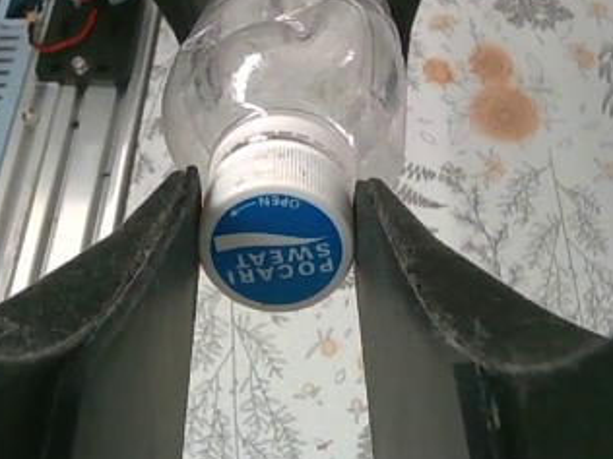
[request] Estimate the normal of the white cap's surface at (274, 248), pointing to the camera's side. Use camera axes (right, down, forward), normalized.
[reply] (0.00, 0.51, -0.86)
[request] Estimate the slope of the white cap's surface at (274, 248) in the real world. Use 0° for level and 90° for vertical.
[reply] 53°.
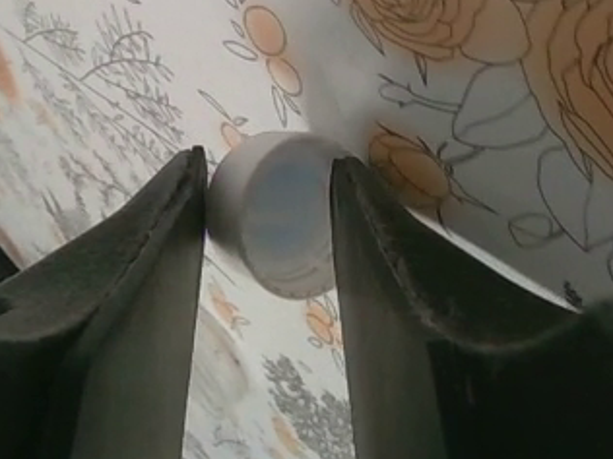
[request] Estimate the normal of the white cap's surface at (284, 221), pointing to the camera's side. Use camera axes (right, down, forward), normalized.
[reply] (0.52, 0.29, -0.80)
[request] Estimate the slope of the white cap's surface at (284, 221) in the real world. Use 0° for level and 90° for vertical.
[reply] 82°.
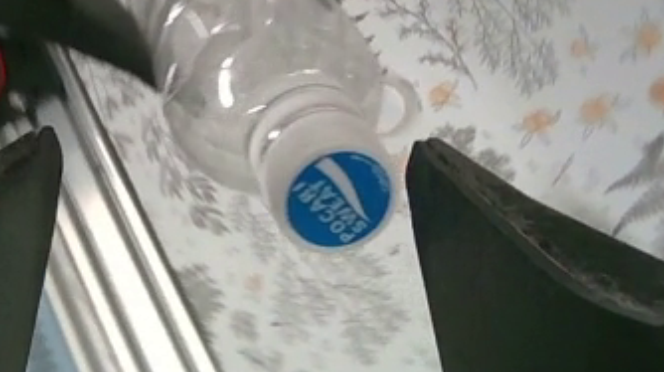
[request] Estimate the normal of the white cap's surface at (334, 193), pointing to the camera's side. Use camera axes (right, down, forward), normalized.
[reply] (0.24, 0.49, -0.84)
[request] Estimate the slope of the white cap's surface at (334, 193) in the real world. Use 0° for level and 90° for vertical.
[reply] 47°.
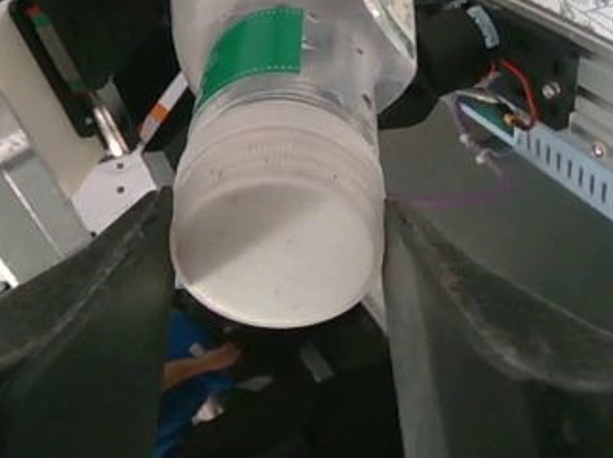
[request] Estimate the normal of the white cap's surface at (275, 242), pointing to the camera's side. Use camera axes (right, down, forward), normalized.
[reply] (-0.01, 0.63, -0.78)
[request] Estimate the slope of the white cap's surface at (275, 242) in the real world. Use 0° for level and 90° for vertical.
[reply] 63°.
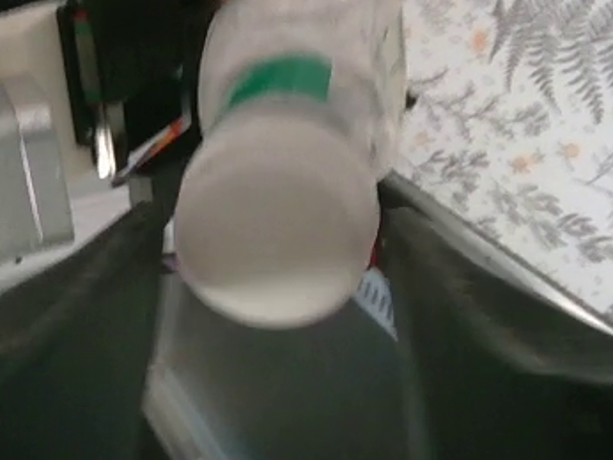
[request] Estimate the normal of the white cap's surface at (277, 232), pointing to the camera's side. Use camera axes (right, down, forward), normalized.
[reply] (-0.10, 0.40, -0.91)
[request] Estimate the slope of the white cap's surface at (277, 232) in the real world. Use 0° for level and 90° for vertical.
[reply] 49°.
